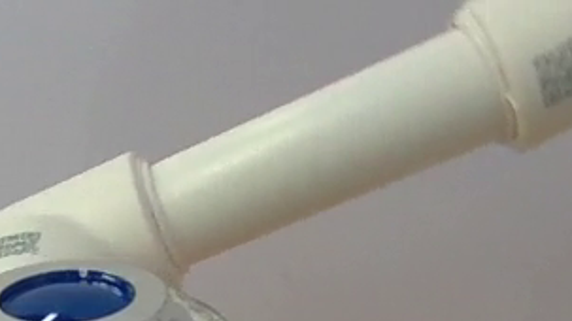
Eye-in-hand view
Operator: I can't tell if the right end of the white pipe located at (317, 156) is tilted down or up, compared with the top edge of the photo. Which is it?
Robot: up
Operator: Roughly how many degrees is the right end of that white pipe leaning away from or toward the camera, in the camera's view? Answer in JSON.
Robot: {"direction": "away", "degrees": 12}
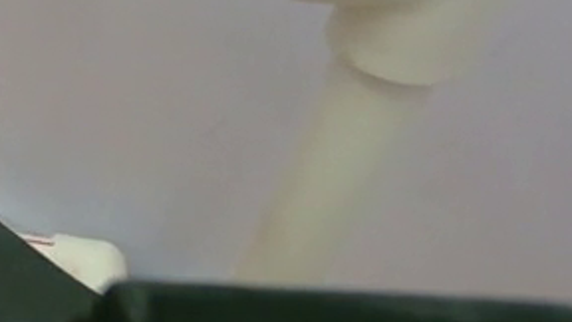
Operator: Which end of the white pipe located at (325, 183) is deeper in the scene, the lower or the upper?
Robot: the lower end
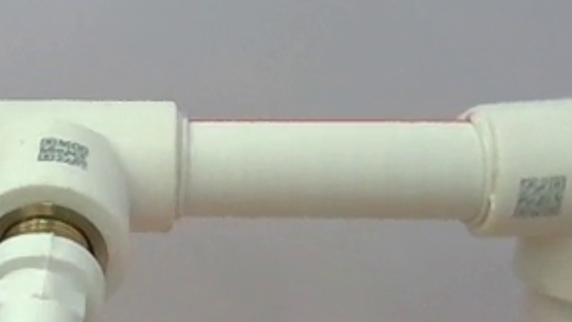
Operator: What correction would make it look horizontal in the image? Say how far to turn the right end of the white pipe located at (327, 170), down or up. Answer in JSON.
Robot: {"turn": "up", "degrees": 2}
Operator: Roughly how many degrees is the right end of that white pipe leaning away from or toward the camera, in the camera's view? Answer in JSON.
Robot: {"direction": "away", "degrees": 12}
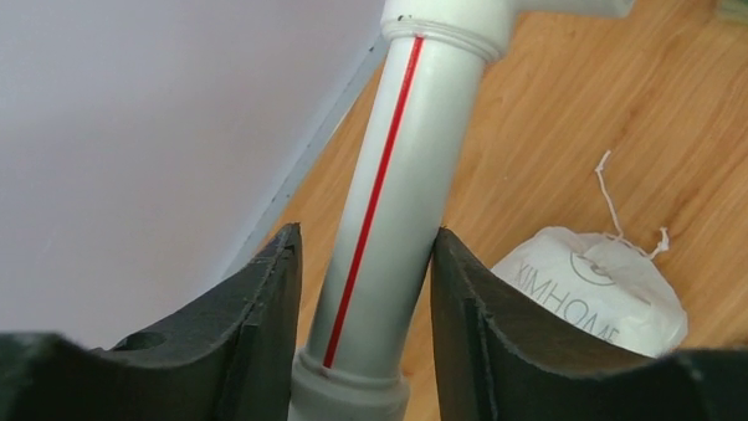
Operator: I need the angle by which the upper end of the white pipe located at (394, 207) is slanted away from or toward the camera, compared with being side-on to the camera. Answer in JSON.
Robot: {"direction": "toward", "degrees": 3}
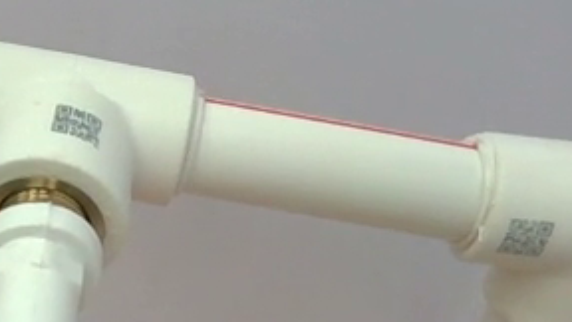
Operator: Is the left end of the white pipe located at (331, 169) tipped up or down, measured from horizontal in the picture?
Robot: up
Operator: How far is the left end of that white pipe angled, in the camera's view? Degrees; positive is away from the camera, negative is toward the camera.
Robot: -21
